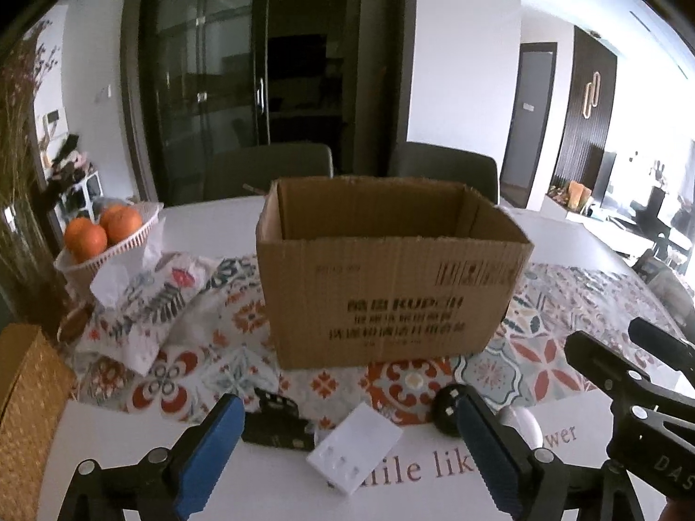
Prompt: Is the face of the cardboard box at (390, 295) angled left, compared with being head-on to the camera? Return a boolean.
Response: False

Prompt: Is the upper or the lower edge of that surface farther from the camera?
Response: The lower edge.

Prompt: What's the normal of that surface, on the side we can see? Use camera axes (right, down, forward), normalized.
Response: x=0.09, y=0.56, z=-0.82

